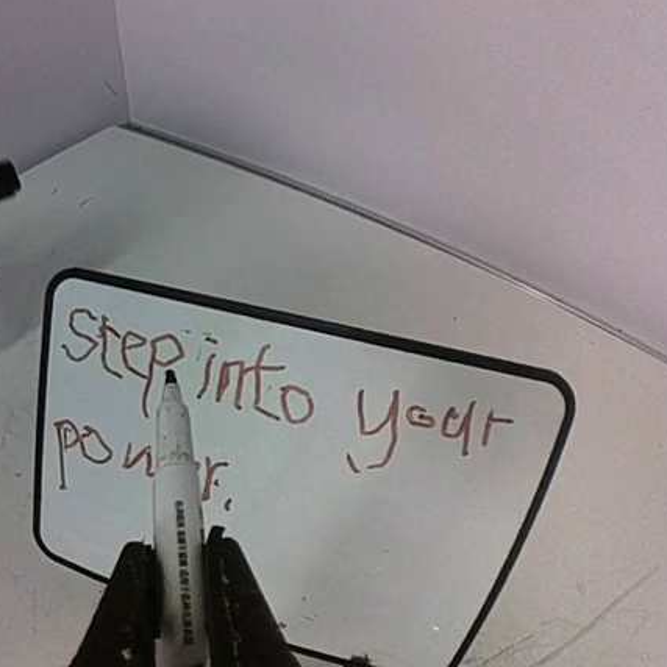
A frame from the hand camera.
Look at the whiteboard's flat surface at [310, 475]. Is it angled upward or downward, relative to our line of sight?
downward

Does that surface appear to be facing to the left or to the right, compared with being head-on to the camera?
to the left

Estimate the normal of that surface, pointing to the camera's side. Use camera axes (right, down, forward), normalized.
(-0.10, 0.23, -0.97)

